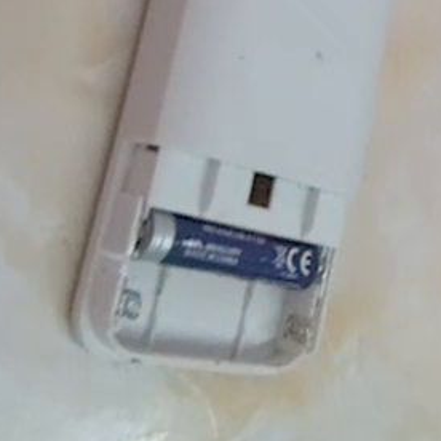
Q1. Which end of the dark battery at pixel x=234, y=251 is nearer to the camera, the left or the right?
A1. Left.

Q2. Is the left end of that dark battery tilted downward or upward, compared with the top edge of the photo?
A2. Up.

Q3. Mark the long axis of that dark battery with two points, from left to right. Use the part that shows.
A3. x=142, y=232 and x=323, y=271

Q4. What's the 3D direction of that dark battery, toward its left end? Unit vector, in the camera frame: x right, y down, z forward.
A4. [-0.76, -0.19, -0.62]

